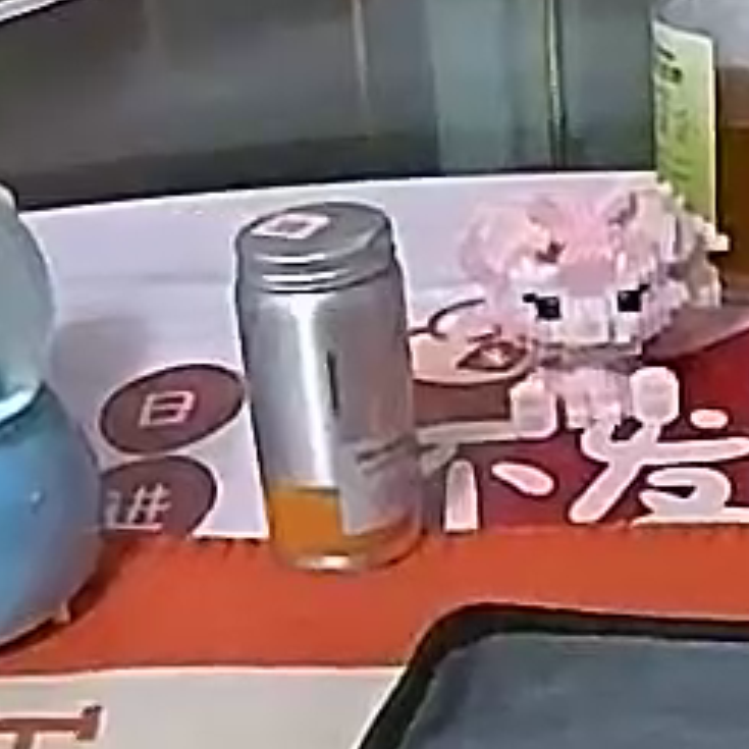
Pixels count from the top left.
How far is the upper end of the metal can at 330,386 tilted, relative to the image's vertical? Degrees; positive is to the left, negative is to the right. 7
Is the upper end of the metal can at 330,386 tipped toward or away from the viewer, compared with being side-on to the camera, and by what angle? Toward by 22°.
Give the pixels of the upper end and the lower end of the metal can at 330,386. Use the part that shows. 308,201 and 354,570
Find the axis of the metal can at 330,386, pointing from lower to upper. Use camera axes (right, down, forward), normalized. x=-0.11, y=-0.92, z=-0.37
